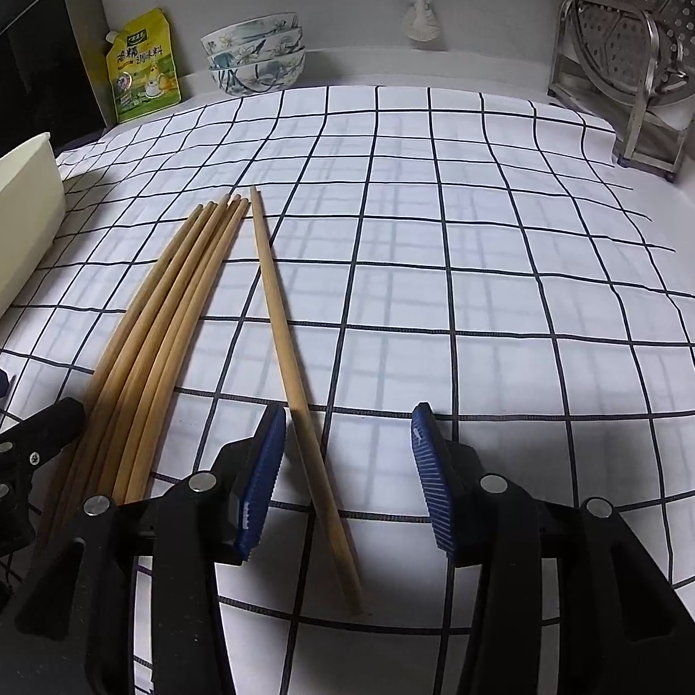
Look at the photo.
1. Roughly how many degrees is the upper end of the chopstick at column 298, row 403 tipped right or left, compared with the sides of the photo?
14° left
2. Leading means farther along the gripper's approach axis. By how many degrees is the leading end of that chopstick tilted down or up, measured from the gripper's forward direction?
38° up
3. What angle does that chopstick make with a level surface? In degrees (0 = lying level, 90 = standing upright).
0°
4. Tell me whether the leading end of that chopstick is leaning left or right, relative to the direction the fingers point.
Left
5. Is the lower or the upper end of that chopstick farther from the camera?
The upper end
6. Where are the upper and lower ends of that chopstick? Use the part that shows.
column 253, row 186 and column 359, row 614
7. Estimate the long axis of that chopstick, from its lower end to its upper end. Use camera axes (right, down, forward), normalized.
[-0.28, -0.79, 0.54]
